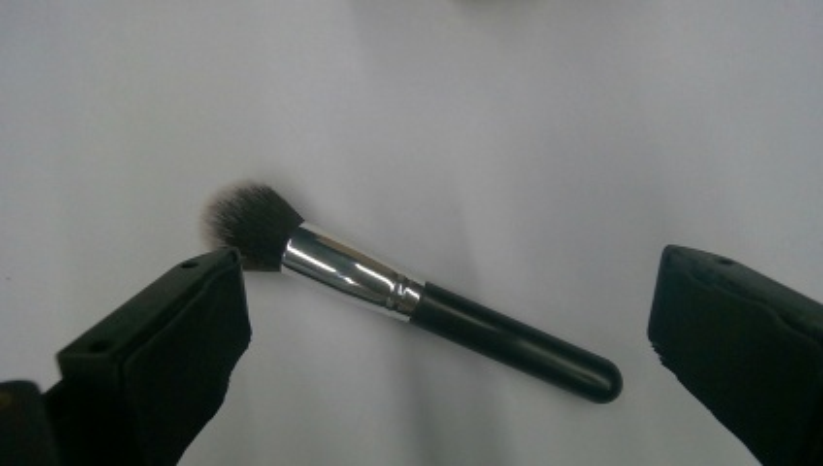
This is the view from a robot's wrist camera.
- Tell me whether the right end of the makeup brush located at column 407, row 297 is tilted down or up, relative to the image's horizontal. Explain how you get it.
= Ends: right column 620, row 391; left column 205, row 208
Result: Down.
